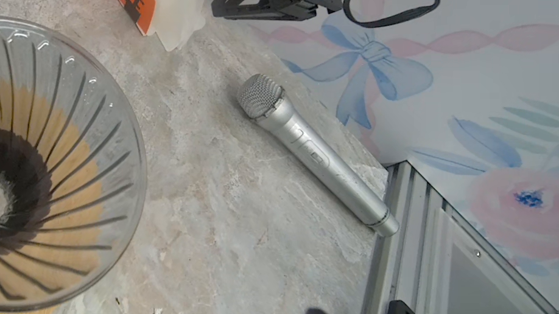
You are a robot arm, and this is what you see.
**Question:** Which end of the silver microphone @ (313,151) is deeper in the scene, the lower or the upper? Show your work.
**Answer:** Ends: upper (245,83); lower (395,233)
Axis, lower to upper (right, down, forward): x=-0.63, y=-0.63, z=-0.45
Result: Lower

